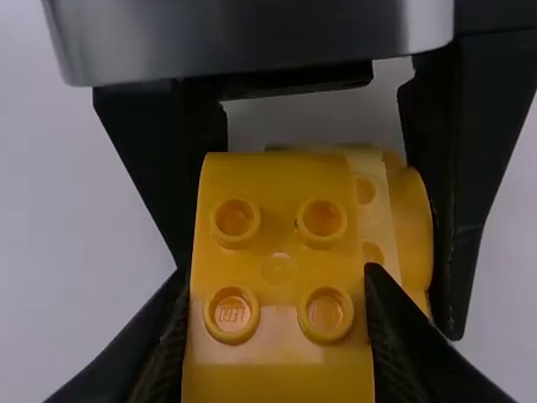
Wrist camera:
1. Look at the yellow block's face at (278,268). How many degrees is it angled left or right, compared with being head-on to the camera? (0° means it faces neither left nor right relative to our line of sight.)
2° right
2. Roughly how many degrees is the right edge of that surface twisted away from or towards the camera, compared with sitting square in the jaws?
3° away from the camera
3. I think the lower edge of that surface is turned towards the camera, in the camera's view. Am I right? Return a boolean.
true
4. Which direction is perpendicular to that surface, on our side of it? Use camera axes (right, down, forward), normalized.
(0.02, -0.44, -0.90)
